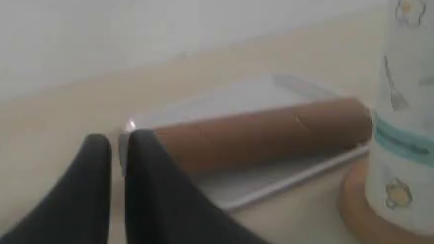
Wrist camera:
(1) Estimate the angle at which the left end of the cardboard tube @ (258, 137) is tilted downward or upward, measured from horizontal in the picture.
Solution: 9° downward
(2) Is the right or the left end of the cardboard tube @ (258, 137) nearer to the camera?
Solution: The left end
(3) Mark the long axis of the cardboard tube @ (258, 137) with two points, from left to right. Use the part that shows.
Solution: (157, 154) and (371, 119)
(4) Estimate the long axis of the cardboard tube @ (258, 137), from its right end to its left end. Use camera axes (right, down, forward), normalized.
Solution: x=-0.93, y=0.16, z=-0.33
